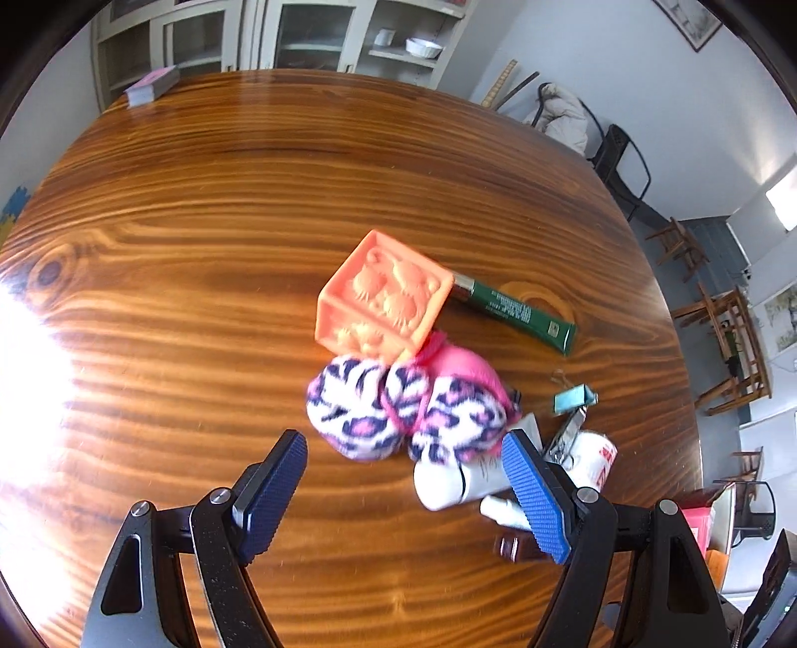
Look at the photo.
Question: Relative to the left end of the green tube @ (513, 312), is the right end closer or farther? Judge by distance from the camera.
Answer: Farther.

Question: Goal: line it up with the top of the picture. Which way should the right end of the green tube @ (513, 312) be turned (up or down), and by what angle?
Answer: Turn it 26° up.

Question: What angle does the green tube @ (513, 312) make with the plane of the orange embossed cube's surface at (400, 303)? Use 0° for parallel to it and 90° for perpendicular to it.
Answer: 3°.

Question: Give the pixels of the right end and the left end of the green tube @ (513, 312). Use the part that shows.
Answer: (574, 343) and (450, 283)

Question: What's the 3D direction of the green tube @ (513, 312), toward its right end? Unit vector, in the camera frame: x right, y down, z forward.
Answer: [0.93, 0.36, 0.13]

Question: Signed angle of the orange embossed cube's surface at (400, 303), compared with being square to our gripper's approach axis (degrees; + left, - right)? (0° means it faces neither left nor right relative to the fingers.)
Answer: -17

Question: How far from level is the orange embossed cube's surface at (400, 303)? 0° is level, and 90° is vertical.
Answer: 2°.

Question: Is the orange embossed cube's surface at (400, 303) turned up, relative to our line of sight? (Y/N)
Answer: Y

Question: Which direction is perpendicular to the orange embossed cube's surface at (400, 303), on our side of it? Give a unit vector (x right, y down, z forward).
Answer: [0.24, -0.44, -0.87]

